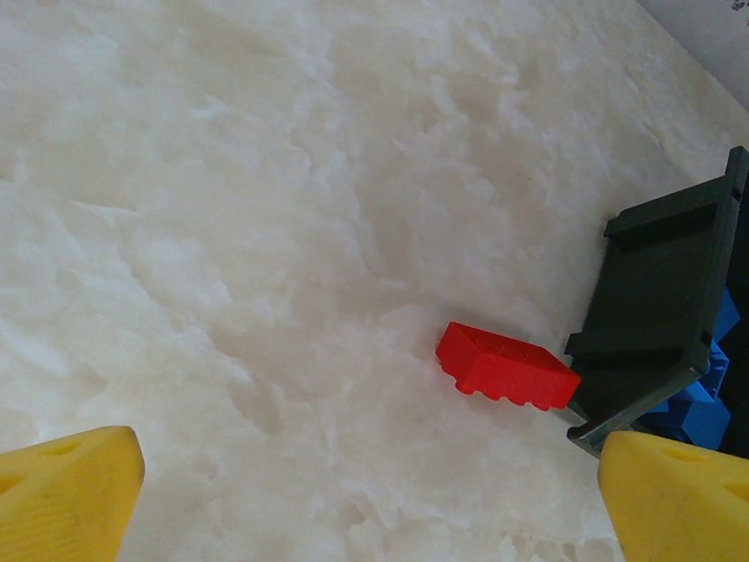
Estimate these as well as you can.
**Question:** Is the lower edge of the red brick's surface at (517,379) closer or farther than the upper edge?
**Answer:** Farther

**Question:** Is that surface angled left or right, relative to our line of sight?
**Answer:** Right

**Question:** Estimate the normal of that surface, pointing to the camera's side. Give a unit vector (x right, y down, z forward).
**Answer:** x=0.25, y=0.38, z=-0.89

